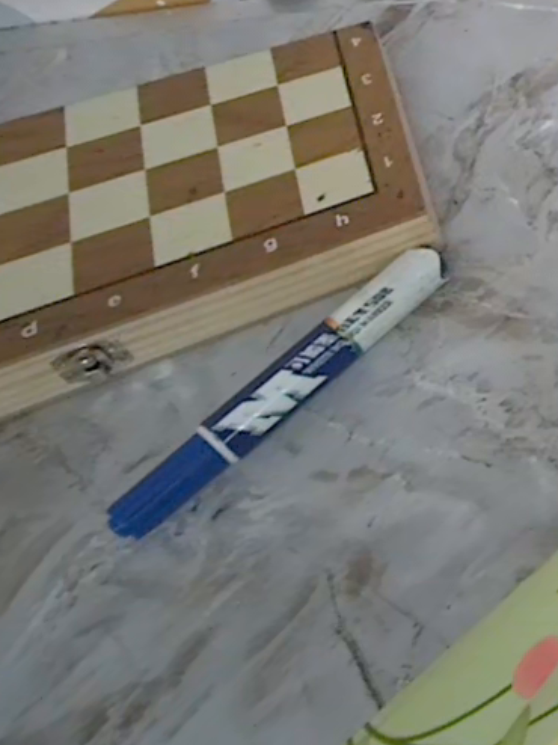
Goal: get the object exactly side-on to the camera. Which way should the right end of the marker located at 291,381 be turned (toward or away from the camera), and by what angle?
turn it 2° toward the camera

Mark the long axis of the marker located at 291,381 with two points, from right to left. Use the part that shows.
438,255 and 115,532

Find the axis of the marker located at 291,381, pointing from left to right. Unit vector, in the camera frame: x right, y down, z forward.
(0.74, -0.67, 0.03)

